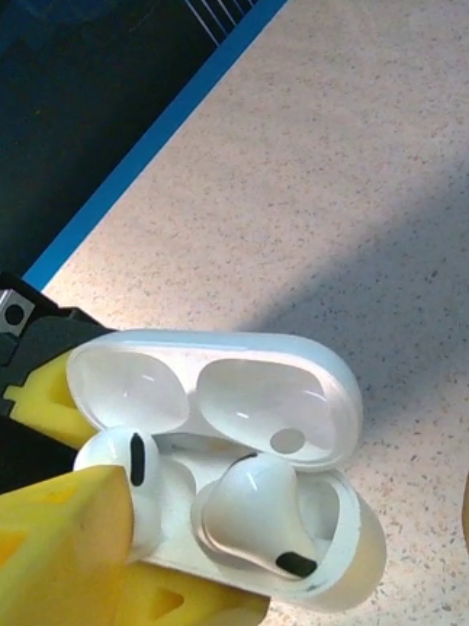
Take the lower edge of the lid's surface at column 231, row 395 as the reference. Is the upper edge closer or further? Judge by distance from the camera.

Closer

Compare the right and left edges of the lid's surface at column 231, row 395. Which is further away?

Left

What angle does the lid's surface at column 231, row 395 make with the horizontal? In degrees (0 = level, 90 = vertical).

51°

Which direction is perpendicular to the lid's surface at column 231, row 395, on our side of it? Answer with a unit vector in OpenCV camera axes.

[-0.48, 0.38, -0.79]

